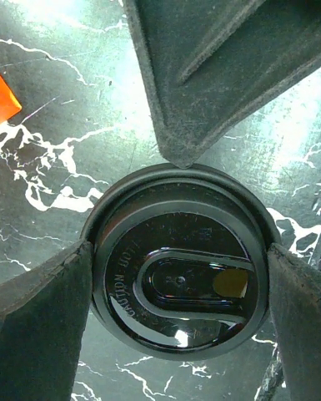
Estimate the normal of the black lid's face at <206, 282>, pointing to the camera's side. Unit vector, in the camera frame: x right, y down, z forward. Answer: x=-0.05, y=0.21, z=-0.98
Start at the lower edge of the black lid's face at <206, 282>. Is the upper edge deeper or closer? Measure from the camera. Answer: Closer
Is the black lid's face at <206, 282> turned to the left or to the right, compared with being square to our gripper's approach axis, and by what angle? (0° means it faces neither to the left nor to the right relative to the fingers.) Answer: 1° right
